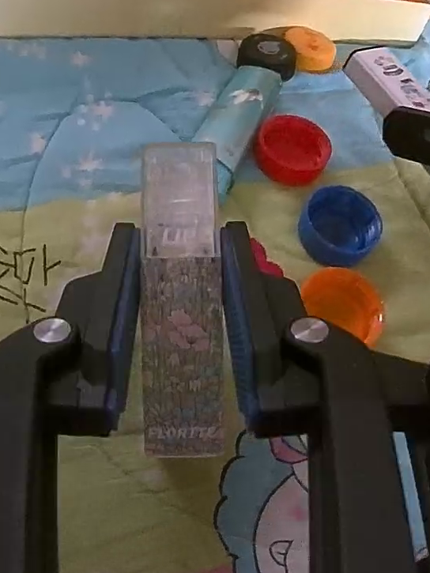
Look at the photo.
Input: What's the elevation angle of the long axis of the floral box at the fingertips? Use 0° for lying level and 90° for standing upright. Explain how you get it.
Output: Ends: lower (186, 458); upper (179, 143)
Axis, upper to lower (right, down, forward): (0.05, 0.97, -0.23)
Up: (0.24, -0.44, -0.86)
Result: 13 degrees.
